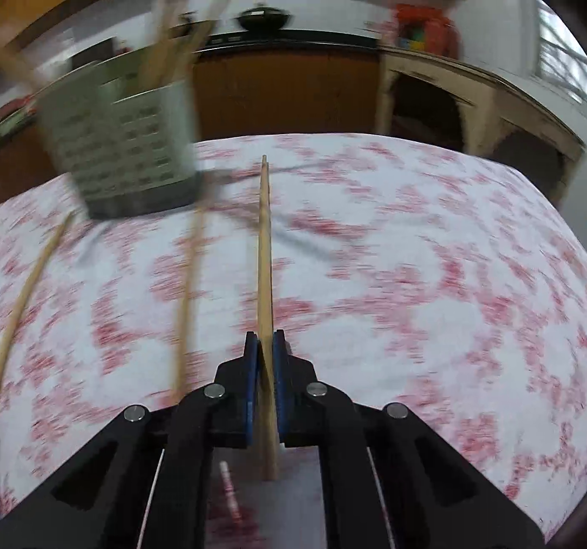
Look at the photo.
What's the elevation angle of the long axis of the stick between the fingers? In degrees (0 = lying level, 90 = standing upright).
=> 0°
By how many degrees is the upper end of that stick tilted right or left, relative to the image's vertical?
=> 1° left
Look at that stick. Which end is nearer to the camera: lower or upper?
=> the lower end
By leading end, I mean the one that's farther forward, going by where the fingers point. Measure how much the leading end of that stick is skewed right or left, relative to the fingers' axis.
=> 1° left
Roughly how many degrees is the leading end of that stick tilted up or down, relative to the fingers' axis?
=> 35° up
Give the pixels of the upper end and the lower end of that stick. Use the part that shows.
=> [264, 155] and [268, 480]
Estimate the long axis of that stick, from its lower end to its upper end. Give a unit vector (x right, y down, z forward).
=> (-0.08, -0.77, 0.63)
